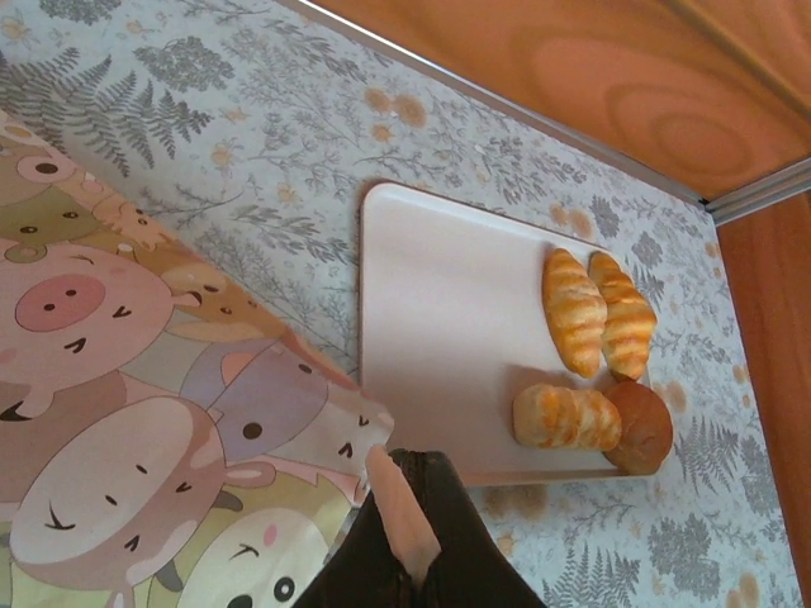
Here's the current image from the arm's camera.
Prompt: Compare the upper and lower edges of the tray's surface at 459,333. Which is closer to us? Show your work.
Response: Normal (right, down, forward): (0.52, -0.29, -0.81)
Result: the lower edge

